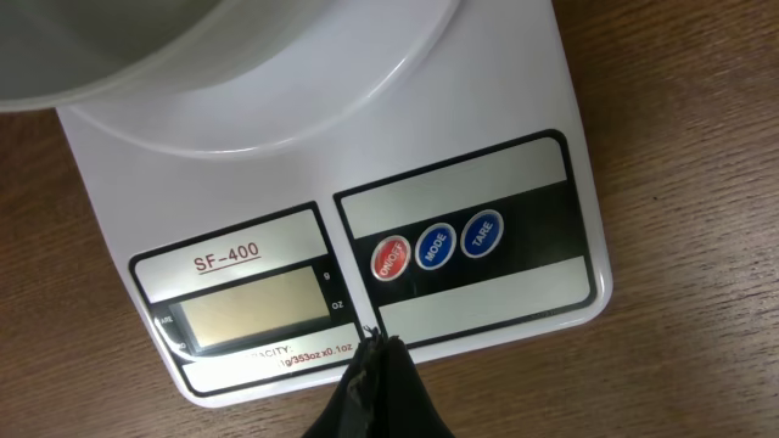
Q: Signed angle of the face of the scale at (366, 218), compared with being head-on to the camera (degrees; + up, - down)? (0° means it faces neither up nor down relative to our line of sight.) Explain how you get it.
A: Normal (right, down, forward): (-0.08, 0.23, -0.97)
Result: -13
